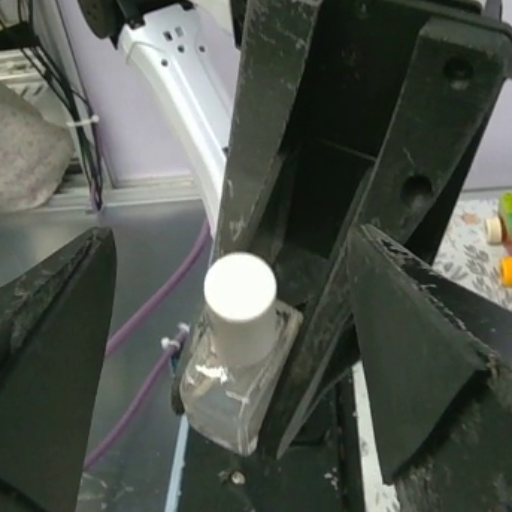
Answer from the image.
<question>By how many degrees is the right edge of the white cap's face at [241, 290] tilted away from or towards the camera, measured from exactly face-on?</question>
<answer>4 degrees towards the camera</answer>
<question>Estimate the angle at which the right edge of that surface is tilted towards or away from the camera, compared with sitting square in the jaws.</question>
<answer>4 degrees towards the camera</answer>
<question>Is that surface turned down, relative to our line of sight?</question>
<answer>No</answer>
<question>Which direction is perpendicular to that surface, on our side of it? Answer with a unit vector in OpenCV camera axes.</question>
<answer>(-0.05, -0.44, -0.90)</answer>
